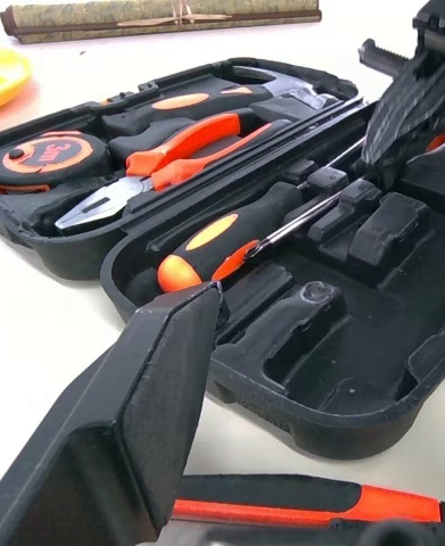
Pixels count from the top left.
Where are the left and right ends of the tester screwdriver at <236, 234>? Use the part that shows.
<162, 289> and <307, 181>
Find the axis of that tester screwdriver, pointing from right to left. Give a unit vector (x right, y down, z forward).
[-0.68, 0.56, -0.47]
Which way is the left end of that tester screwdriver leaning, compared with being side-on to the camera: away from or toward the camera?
toward
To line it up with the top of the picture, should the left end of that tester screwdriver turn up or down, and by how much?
turn it 37 degrees up
